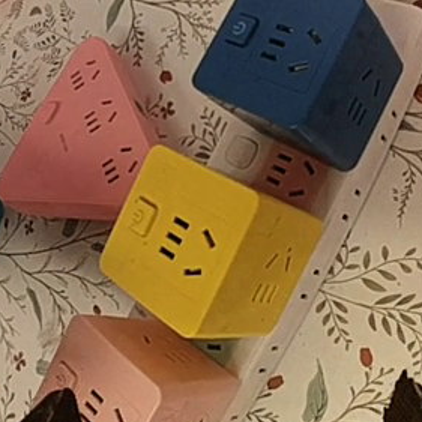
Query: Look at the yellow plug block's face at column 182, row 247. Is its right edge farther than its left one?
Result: No
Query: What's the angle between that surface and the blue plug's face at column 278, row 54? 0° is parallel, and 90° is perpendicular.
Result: 0°
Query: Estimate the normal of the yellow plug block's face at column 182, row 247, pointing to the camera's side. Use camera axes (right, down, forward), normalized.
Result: [-0.54, -0.17, -0.82]
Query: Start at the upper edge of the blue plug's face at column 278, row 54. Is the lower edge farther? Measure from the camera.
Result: No
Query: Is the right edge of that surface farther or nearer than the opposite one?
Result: Nearer
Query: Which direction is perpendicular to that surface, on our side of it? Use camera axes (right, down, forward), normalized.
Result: [-0.54, -0.18, -0.82]
